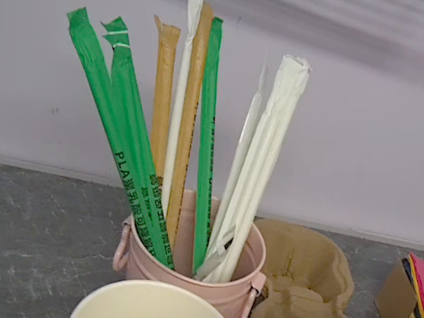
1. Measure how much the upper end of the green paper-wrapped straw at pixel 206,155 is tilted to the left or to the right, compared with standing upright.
13° left
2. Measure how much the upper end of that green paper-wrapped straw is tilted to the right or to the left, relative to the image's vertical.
3° right
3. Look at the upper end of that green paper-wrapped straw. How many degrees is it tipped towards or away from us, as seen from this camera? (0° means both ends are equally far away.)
3° away
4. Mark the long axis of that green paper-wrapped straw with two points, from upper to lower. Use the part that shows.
213,17 and 199,272
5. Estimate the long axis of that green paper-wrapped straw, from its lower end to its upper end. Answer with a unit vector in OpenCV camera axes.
[0.09, -0.99, 0.04]
